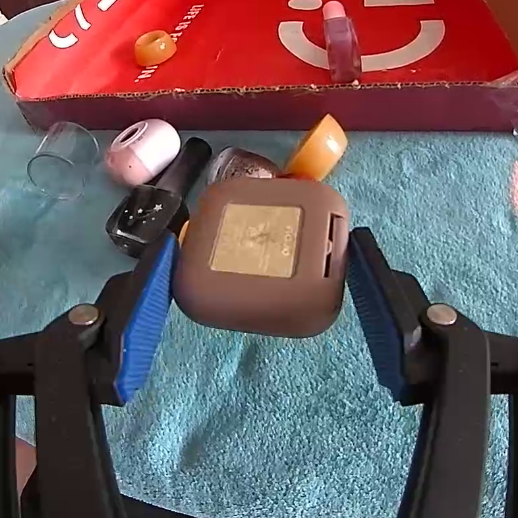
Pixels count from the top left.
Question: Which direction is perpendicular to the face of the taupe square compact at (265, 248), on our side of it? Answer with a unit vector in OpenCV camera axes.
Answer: [-0.14, -0.37, -0.92]

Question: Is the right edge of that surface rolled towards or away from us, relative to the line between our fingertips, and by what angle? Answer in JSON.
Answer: {"direction": "towards", "degrees": 8}

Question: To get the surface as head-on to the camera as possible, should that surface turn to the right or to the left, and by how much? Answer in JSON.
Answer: {"turn": "right", "degrees": 8}

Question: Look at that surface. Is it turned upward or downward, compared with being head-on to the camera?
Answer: Up

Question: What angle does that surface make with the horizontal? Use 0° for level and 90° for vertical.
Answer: 9 degrees

